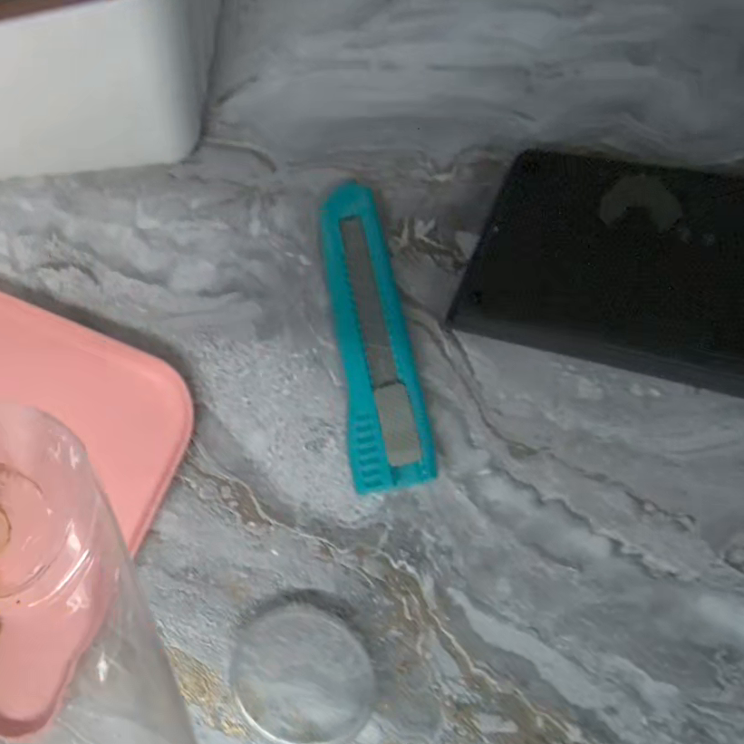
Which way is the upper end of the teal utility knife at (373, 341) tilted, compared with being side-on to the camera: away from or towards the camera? Away.
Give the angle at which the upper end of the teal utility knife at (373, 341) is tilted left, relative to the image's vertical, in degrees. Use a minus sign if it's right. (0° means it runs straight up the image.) 11
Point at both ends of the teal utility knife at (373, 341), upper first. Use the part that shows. (342, 184) and (402, 488)
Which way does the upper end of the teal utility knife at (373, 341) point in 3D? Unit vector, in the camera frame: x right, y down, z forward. [-0.22, -0.93, 0.29]
